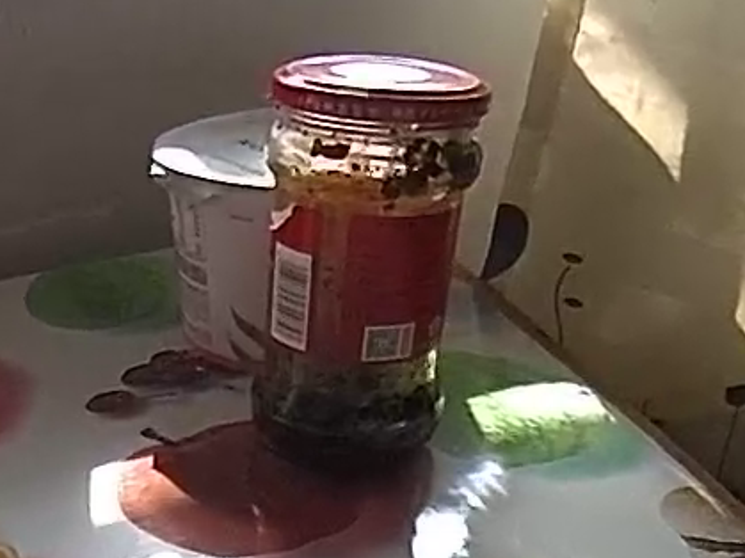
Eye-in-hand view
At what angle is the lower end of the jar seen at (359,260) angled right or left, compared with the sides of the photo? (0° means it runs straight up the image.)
Left by 7°

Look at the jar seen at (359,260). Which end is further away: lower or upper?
The lower end

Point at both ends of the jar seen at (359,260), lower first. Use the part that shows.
(338,468) and (386,55)

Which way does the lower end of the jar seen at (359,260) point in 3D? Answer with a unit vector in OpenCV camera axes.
(-0.09, 0.93, 0.36)

